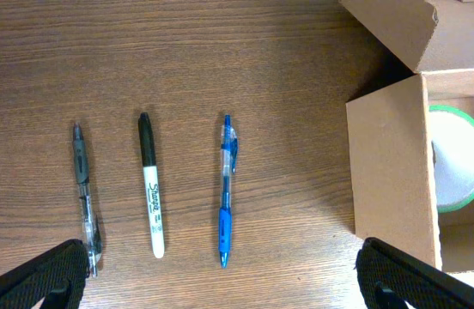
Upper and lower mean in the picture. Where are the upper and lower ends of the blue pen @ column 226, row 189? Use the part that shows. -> column 230, row 115 and column 223, row 268
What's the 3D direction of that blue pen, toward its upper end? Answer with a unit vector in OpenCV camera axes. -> [0.05, -1.00, 0.07]
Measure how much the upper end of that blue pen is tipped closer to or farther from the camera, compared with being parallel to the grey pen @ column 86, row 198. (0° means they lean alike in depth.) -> farther from the camera by 4°
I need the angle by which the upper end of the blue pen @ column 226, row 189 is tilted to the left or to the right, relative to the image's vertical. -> to the right by 3°
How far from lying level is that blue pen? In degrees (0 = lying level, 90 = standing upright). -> 3°
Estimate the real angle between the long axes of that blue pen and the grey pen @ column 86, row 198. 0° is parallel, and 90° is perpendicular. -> 12°
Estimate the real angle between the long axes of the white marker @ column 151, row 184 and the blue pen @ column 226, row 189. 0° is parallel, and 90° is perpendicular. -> 10°
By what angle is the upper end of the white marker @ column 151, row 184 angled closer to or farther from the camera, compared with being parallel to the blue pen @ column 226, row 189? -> closer to the camera by 1°
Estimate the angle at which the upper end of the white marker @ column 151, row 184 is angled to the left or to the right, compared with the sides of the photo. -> to the left by 6°
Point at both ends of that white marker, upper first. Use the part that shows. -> column 143, row 112 and column 159, row 258
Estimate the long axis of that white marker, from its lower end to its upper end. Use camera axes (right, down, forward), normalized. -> [-0.11, -0.99, 0.01]
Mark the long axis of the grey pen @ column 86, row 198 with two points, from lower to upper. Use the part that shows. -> column 98, row 276 and column 75, row 123
